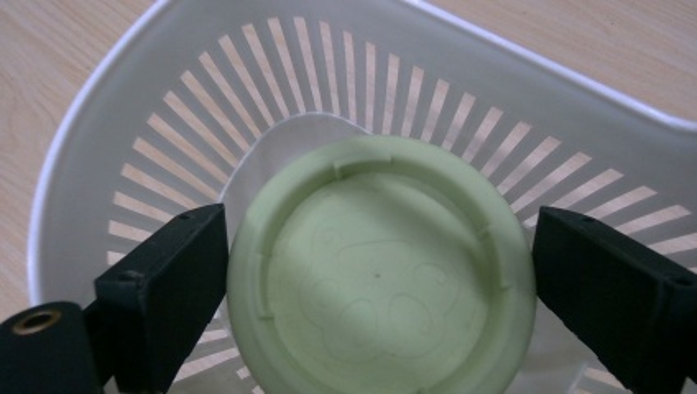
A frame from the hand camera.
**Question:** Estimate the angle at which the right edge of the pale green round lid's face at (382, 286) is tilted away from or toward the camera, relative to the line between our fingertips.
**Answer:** 2 deg toward the camera

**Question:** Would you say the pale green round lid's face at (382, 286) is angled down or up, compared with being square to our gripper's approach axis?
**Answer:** Up

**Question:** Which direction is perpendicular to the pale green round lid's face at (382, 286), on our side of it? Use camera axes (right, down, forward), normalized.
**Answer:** (-0.03, -0.32, -0.95)

